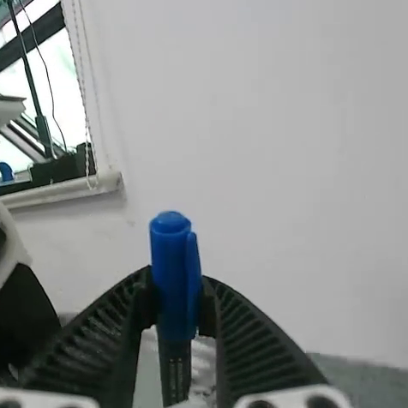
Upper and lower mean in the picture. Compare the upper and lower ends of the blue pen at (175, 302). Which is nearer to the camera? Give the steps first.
Ends: upper (175, 211); lower (176, 405)
Axis, lower to upper (right, down, forward): [0.02, -0.95, -0.32]
Result: The upper end
